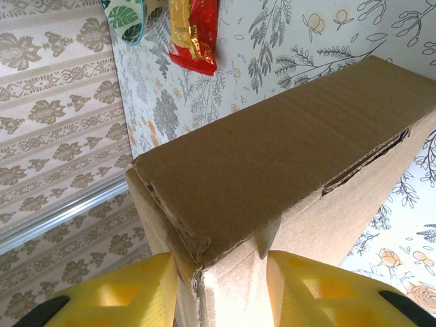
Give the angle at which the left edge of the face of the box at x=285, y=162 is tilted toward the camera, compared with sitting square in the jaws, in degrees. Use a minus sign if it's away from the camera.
2
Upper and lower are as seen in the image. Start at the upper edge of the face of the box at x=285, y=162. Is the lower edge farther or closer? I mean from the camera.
closer
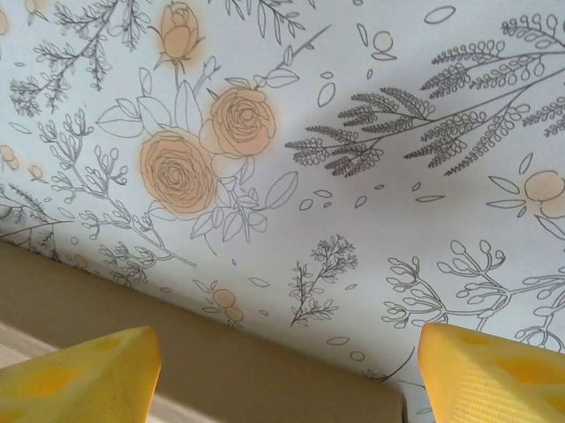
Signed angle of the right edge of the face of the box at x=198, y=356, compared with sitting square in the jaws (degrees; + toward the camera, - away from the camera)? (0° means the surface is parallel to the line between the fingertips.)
-10
